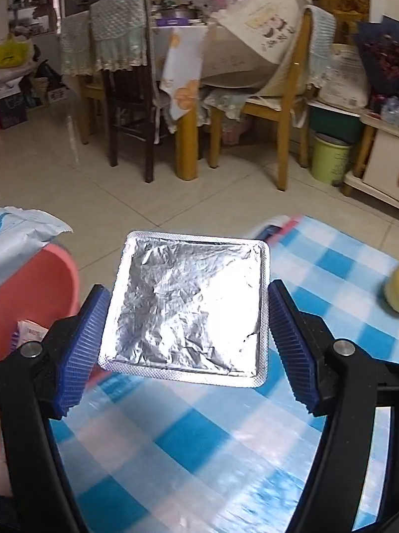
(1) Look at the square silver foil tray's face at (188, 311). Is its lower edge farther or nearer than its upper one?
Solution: Nearer
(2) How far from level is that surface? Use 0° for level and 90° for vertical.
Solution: 18°
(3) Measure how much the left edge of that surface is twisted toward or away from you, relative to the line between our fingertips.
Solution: 5° away from me
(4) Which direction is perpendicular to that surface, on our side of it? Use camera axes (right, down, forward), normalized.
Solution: x=-0.06, y=-0.47, z=-0.88
